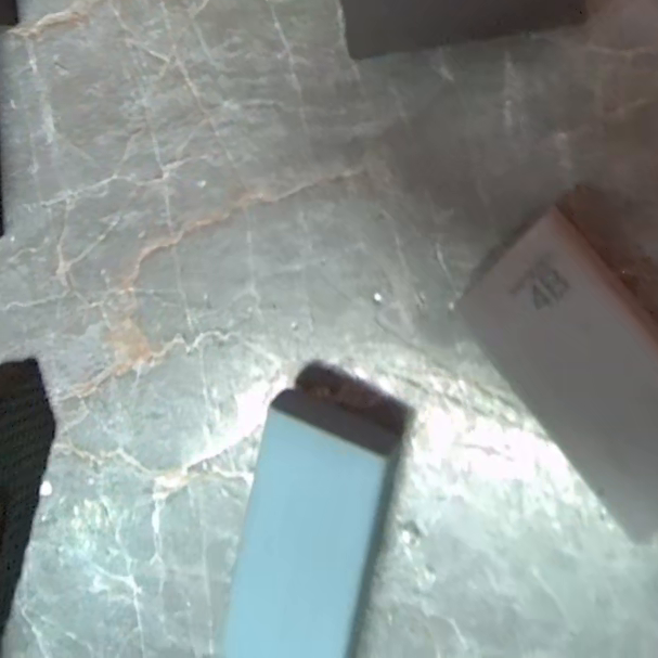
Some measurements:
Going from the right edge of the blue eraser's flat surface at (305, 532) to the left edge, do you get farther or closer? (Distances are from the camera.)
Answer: Farther.
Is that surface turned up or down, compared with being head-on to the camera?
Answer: Down.
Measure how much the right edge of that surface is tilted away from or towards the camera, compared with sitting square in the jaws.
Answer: Towards by 18 deg.
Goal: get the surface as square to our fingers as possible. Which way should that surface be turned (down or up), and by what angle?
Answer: Turn it down by 31 deg.
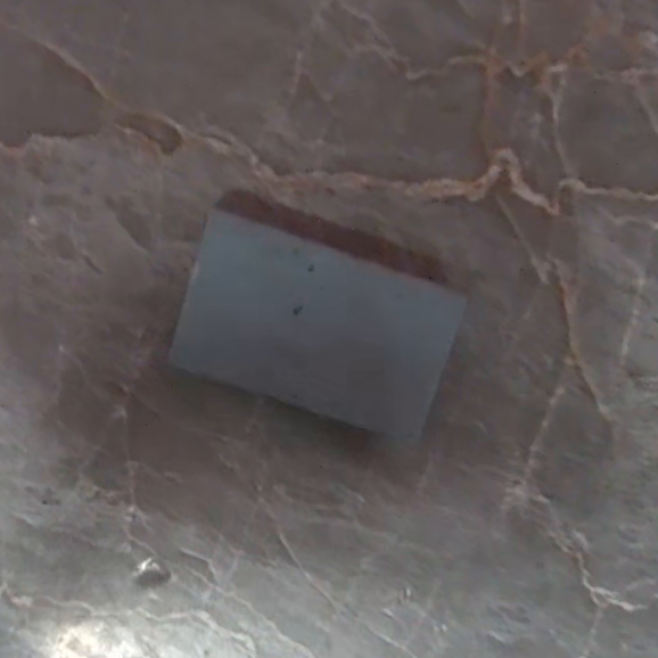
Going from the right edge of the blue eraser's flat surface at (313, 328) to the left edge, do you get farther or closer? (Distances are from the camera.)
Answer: Closer.
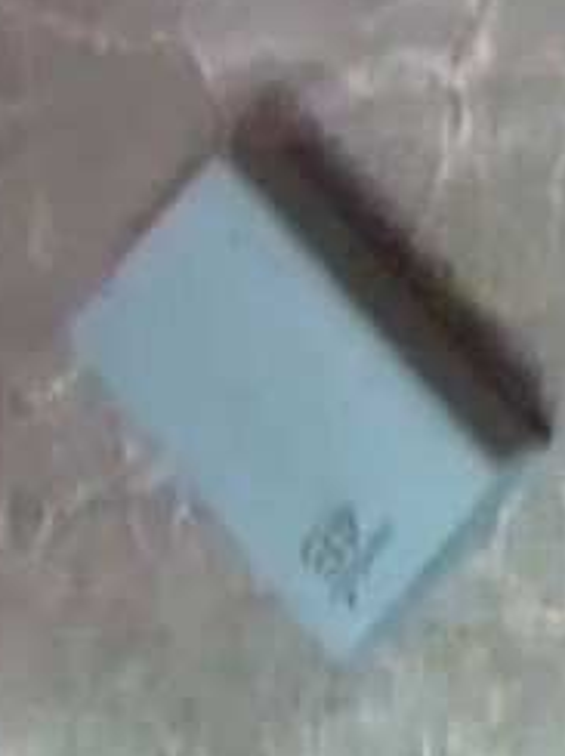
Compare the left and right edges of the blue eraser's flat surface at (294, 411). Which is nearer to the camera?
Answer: Right.
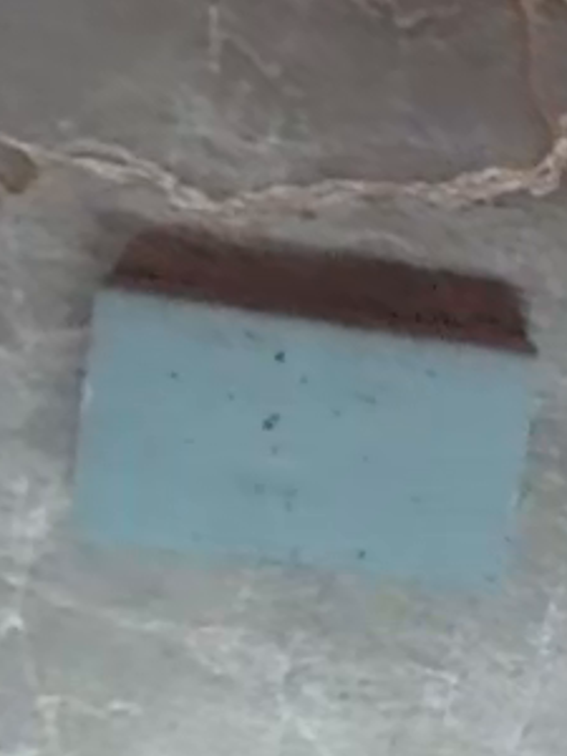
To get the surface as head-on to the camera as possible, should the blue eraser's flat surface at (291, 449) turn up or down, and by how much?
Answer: Turn it up by 12 deg.
